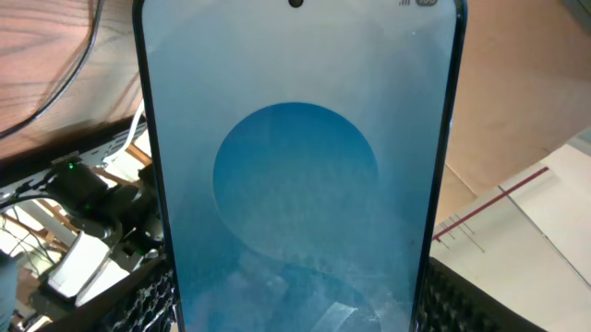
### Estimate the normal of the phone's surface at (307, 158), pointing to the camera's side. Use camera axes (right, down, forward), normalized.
[-0.03, 0.29, -0.96]

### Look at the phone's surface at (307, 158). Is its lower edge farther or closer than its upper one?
Farther.

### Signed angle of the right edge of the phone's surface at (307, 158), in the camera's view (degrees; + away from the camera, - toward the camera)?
0

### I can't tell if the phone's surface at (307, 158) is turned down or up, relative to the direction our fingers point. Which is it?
Up.

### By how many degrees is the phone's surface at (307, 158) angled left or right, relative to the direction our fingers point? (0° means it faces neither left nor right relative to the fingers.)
1 degree left.

